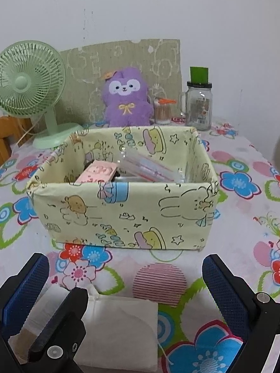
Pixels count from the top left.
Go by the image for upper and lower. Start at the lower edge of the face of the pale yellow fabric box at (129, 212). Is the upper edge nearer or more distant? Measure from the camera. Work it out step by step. Normal (right, down, forward): x=-0.06, y=0.61, z=-0.79
Result: nearer
